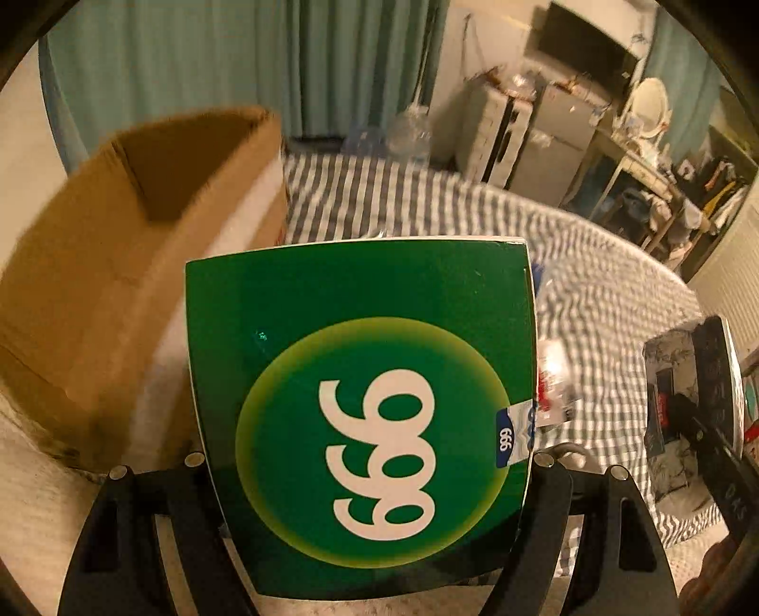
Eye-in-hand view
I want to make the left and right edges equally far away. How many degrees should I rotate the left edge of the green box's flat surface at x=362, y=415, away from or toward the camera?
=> 0°
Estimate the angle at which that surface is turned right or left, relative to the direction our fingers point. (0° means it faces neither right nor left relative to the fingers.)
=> 0°
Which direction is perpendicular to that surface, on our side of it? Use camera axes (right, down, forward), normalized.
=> (0.06, -0.14, -0.99)
